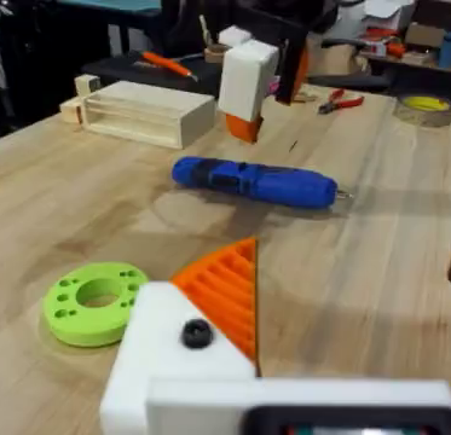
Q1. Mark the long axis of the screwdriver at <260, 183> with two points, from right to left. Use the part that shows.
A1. <348, 199> and <172, 167>

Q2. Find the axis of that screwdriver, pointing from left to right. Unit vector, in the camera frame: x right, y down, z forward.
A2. x=0.93, y=0.19, z=-0.32

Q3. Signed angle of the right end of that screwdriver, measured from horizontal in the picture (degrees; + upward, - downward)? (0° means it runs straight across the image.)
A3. -10

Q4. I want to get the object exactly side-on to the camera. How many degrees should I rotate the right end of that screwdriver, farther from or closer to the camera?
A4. Turn it 16 deg farther from the camera.

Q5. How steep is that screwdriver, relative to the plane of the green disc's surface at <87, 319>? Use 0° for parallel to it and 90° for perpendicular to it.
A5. 1 deg.

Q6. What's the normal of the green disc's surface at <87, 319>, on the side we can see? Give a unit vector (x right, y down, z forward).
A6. x=0.01, y=-0.84, z=-0.55

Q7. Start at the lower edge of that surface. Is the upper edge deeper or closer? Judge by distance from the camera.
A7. Deeper.

